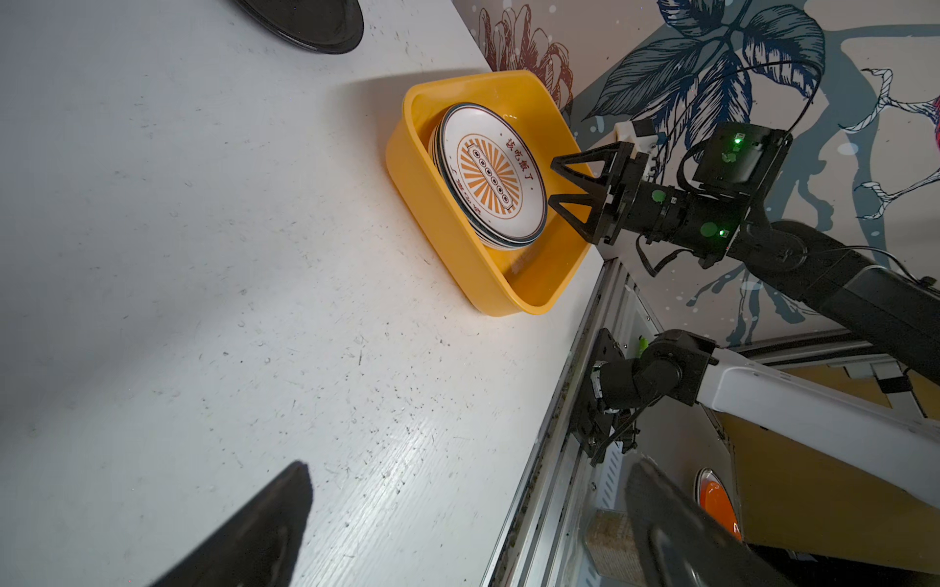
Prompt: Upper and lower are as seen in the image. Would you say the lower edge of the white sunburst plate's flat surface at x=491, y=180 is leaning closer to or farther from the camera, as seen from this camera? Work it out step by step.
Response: Normal (right, down, forward): [0.62, -0.29, -0.73]
Result: closer to the camera

